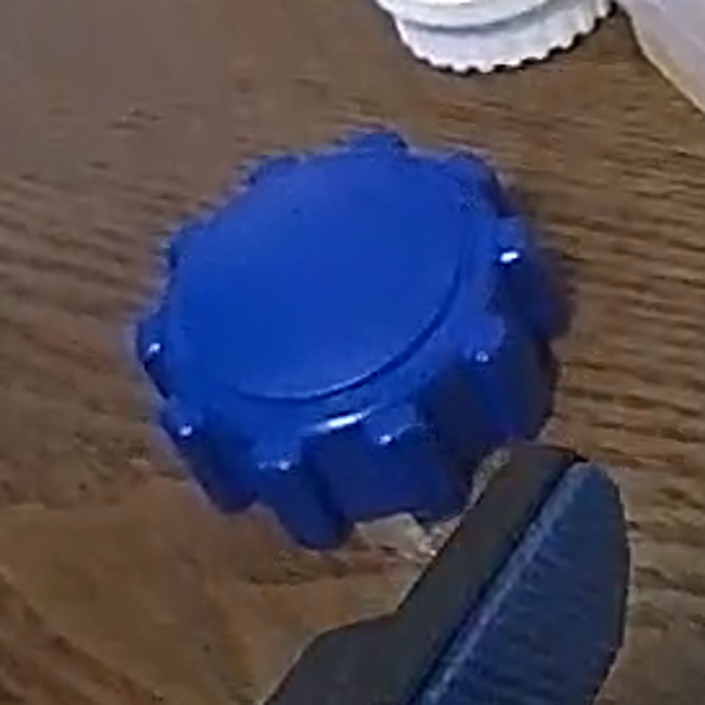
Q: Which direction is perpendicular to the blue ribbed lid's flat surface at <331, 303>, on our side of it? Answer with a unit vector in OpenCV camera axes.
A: x=-0.33, y=-0.62, z=-0.71
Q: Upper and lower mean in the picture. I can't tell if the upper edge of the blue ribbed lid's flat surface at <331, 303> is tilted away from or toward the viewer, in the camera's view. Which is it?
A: away
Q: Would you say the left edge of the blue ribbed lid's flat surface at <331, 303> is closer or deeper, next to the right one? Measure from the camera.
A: deeper
